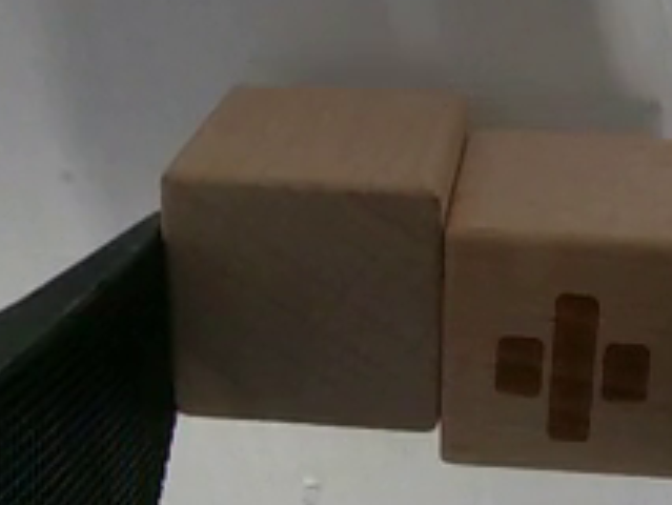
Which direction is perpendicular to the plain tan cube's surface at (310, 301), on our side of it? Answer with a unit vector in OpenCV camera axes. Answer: (-0.21, 0.43, -0.88)
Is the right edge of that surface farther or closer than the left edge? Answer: Closer.
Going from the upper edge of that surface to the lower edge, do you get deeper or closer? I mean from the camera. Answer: Deeper.
